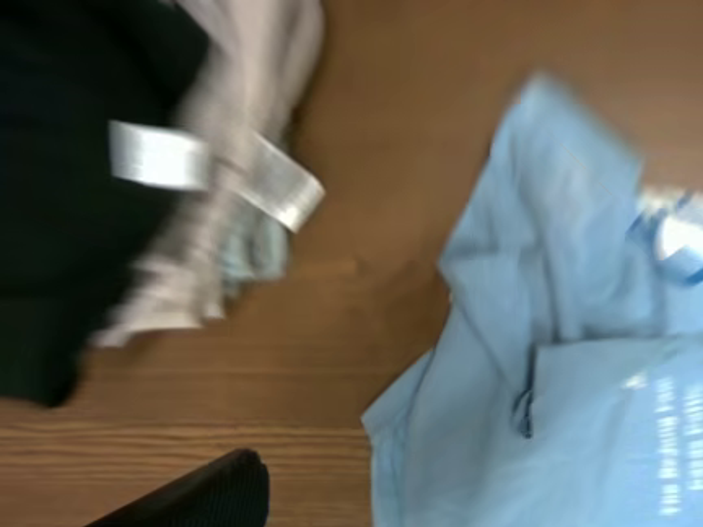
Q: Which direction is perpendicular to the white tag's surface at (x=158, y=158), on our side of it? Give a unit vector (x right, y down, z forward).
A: x=-0.13, y=0.23, z=-0.96
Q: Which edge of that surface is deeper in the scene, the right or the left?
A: Left
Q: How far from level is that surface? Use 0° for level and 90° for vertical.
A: 19 degrees
